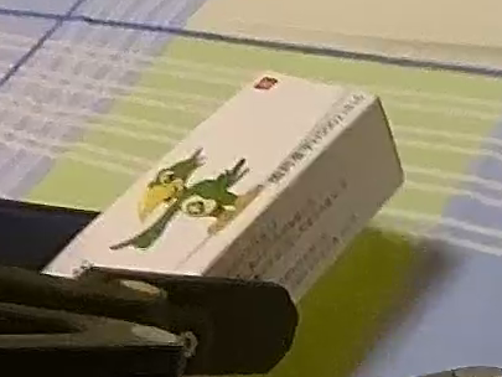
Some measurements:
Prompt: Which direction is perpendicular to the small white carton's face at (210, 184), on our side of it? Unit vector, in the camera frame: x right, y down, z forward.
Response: [-0.31, -0.74, -0.59]

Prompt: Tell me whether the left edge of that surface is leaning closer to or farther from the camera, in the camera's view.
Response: farther

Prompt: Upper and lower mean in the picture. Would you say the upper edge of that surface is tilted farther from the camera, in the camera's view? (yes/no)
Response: yes

